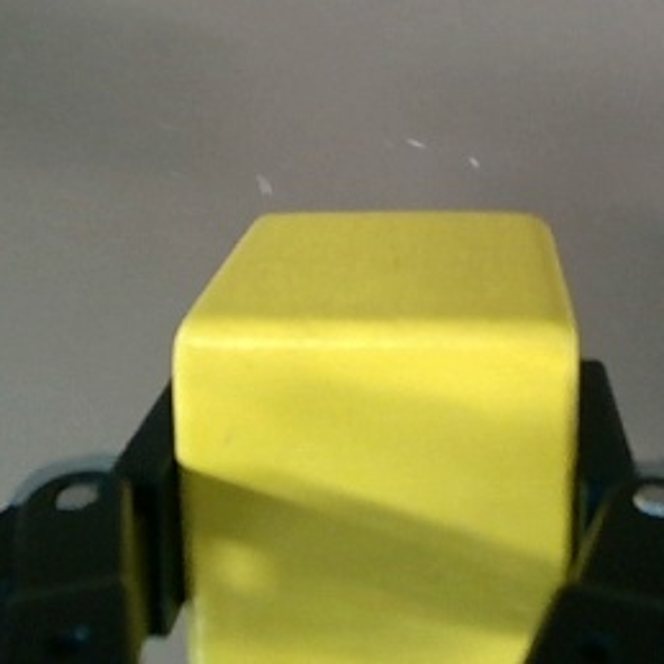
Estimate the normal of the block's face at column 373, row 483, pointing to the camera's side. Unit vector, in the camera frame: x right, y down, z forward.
(-0.11, 0.37, -0.92)

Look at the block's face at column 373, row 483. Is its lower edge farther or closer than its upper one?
farther

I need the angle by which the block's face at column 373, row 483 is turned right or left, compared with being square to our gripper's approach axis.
1 degree right

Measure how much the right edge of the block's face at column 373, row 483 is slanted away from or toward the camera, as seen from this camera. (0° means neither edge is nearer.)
4 degrees toward the camera

